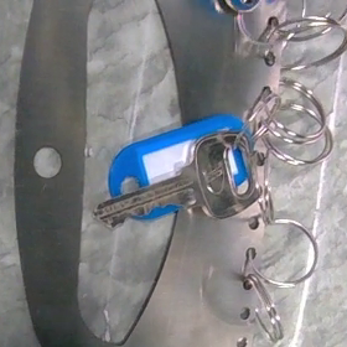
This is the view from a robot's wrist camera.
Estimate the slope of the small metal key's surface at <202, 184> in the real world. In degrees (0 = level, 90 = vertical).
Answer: 6°
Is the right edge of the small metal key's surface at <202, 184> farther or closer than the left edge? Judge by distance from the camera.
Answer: farther
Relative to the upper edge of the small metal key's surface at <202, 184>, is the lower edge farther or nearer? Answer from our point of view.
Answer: farther
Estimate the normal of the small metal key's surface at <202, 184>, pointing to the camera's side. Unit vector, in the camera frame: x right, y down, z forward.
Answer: (0.56, 0.09, -0.82)
